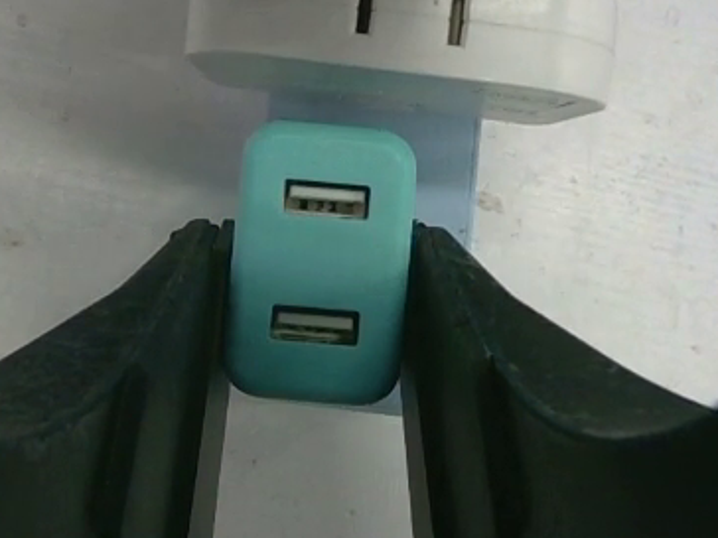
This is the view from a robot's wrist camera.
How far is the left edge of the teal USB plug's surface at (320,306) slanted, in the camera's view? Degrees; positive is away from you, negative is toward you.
0
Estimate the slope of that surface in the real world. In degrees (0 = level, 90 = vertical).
18°
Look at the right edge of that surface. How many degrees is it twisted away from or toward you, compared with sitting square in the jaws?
away from me by 1°
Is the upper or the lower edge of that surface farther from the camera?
the lower edge
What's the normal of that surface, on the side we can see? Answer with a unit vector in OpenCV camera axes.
[0.05, 0.19, -0.98]
